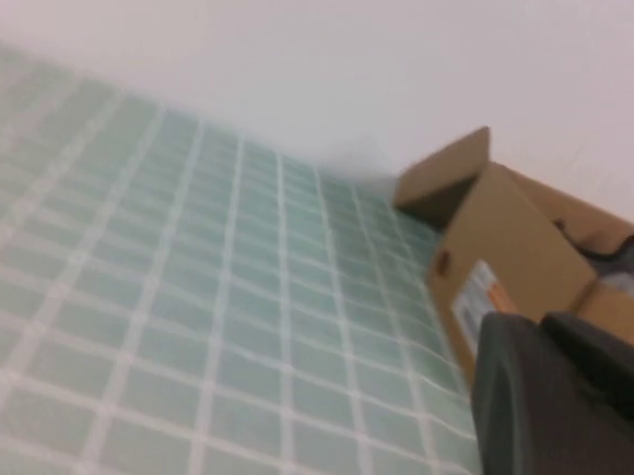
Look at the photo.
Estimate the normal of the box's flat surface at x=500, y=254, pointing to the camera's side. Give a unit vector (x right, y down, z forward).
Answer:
x=-0.92, y=-0.30, z=-0.24
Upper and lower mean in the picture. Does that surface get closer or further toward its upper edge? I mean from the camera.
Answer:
further
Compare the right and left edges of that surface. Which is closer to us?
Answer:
the right edge
